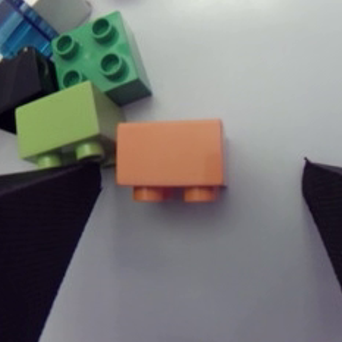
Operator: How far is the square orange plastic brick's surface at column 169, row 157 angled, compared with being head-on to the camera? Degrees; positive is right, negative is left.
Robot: -12
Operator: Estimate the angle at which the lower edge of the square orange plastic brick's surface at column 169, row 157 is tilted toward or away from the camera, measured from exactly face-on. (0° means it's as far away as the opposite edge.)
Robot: 6° toward the camera
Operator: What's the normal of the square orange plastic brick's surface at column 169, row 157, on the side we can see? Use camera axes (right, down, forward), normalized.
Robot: x=-0.21, y=-0.07, z=-0.98
